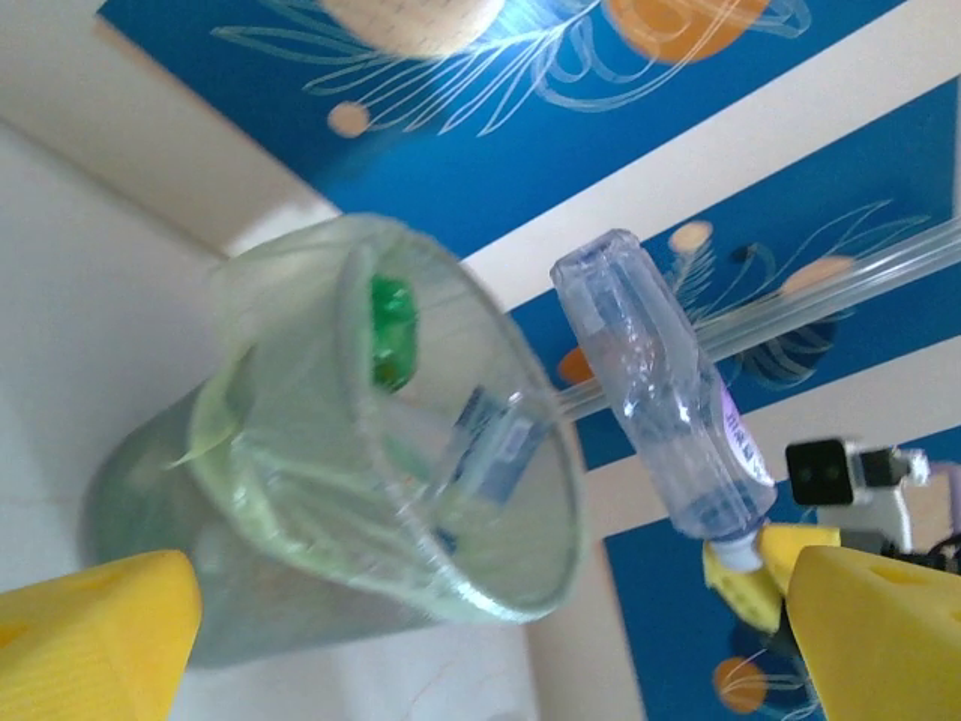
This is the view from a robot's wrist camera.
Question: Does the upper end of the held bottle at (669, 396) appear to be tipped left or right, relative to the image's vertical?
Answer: Left.

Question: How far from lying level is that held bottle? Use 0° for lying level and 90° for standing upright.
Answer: 0°.

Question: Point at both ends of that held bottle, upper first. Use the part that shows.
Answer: (591, 240) and (754, 569)

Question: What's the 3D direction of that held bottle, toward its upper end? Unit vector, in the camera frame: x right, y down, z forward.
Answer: [-0.44, -0.90, 0.05]

